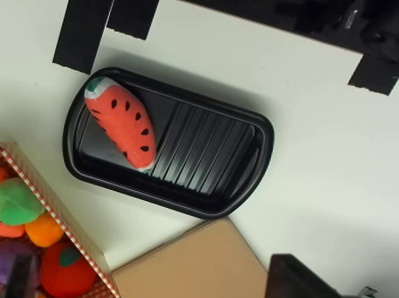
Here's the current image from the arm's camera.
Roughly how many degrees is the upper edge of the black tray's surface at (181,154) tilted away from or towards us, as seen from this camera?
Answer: towards by 21 degrees
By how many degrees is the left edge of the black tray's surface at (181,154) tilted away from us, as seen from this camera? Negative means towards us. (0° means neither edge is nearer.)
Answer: -5
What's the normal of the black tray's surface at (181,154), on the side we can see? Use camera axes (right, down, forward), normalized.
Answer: [0.12, 0.34, -0.93]
